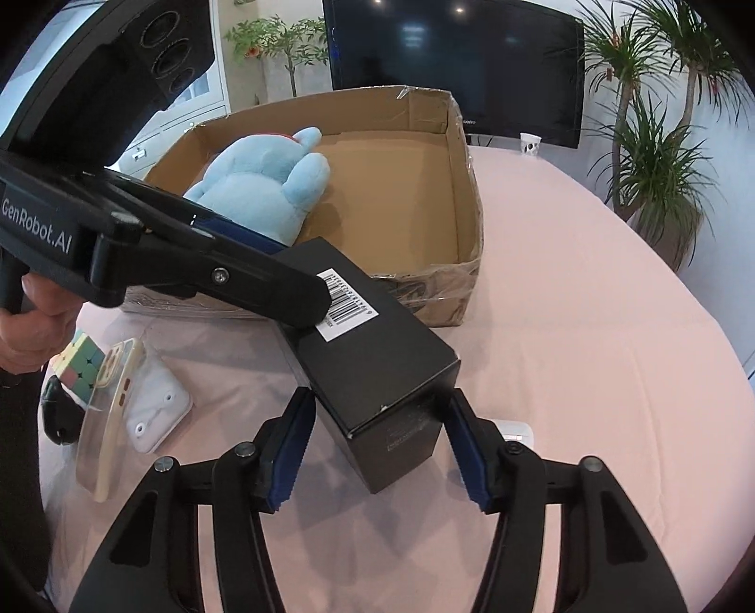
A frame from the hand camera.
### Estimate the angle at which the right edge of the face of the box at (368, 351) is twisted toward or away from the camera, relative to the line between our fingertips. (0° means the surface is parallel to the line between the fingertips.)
5° toward the camera

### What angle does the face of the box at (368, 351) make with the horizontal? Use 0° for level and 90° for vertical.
4°

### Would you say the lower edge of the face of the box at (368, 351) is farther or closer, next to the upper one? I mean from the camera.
Closer

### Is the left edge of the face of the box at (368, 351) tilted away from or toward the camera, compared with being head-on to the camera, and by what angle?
7° away from the camera

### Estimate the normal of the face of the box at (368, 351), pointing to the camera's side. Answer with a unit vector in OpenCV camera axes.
[-0.08, -0.67, -0.74]

